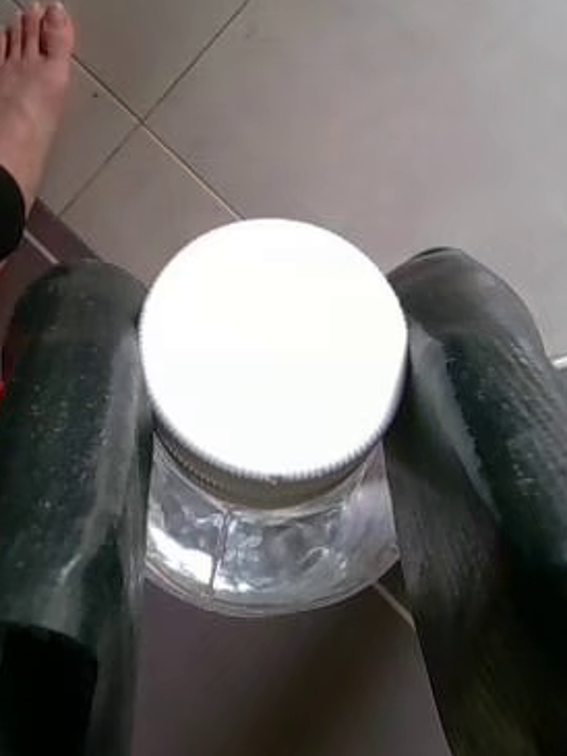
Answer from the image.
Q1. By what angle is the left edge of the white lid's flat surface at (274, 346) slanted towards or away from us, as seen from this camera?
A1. 4° towards us.

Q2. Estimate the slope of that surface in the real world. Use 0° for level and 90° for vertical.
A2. 32°.

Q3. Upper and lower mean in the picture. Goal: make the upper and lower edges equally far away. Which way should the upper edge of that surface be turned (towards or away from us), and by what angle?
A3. Turn it 24° towards us.

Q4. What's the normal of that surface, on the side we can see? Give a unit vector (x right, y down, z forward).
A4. [0.07, -0.36, -0.93]

